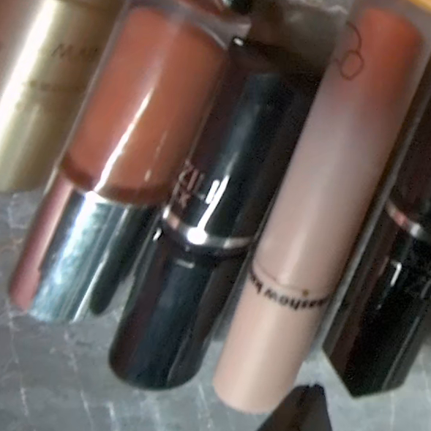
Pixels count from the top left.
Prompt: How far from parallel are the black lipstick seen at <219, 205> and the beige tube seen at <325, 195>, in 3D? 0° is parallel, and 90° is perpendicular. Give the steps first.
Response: Ends: lower <140, 387>; upper <285, 53>
Axis, upper to lower (right, down, forward): [-0.33, 0.83, 0.45]
Other ends: upper <397, 12>; lower <241, 410>
Other axis, lower to upper: [0.28, -0.86, -0.43]
Result: 3°

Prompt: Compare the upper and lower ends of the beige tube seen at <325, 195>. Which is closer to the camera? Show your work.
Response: Ends: upper <397, 12>; lower <241, 410>
Axis, lower to upper (right, down, forward): [0.28, -0.86, -0.43]
Result: upper

